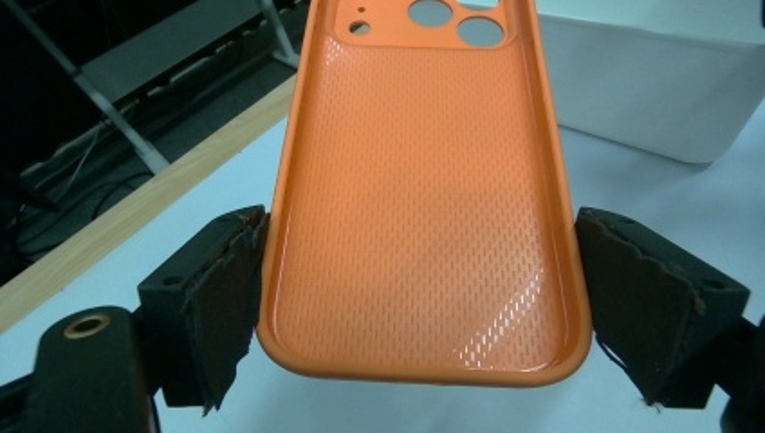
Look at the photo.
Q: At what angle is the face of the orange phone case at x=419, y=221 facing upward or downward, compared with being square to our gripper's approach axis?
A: Upward by 43°
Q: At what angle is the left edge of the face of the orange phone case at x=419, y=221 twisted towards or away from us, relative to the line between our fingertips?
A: Away from us by 4°
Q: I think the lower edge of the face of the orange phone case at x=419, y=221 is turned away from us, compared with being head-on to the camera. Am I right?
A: Nope
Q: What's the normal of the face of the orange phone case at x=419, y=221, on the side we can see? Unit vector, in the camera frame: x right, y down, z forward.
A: (-0.06, -0.42, -0.91)
